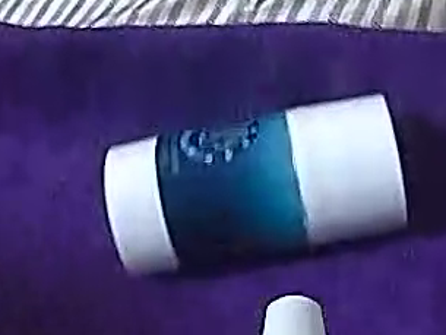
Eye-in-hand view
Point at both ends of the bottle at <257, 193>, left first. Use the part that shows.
<107, 227> and <406, 162>
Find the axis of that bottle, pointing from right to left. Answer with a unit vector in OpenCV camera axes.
[-0.97, 0.22, 0.11]
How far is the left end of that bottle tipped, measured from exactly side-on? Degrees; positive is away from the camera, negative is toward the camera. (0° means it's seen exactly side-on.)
5
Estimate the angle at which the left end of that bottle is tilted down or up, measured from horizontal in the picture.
12° down.
